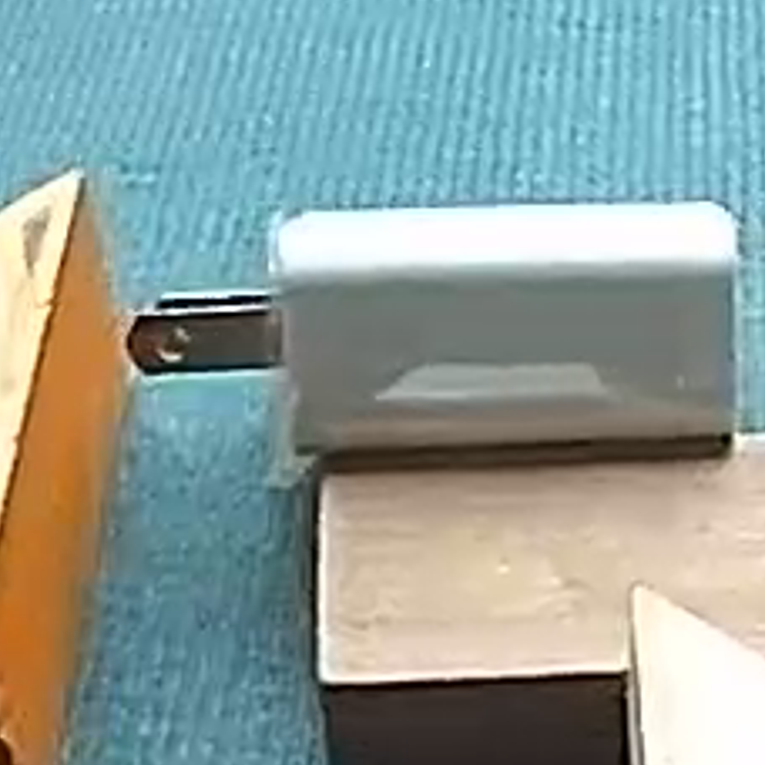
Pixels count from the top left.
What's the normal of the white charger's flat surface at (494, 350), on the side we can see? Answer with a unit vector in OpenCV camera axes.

(-0.06, 0.21, -0.98)

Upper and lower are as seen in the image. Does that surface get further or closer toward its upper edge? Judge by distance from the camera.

closer

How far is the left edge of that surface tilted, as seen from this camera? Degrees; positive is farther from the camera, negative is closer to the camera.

0

